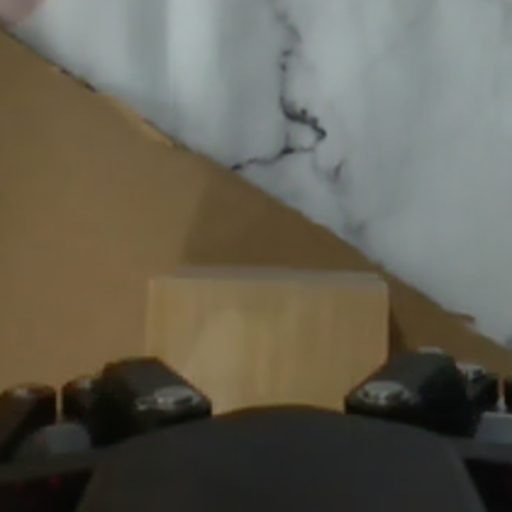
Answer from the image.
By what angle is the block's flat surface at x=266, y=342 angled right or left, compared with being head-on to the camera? left by 2 deg
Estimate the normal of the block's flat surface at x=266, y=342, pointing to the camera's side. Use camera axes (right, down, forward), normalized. [-0.04, 0.01, -1.00]
